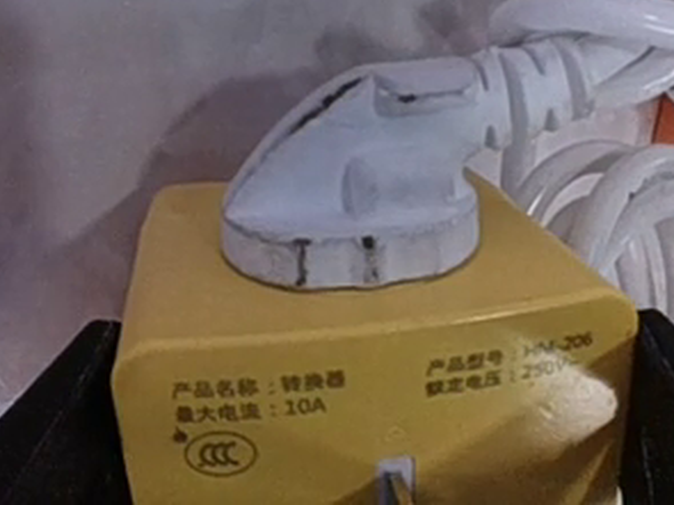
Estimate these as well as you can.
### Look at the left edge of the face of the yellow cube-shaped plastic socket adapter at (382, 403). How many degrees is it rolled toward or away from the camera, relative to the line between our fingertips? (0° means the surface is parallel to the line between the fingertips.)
10 deg toward the camera

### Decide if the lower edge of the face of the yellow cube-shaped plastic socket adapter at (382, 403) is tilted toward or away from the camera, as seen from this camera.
away from the camera

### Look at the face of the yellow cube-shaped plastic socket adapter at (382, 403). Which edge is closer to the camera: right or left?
the left edge

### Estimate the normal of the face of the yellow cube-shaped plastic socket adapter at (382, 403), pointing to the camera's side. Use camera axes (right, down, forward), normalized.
[0.13, 0.34, -0.93]

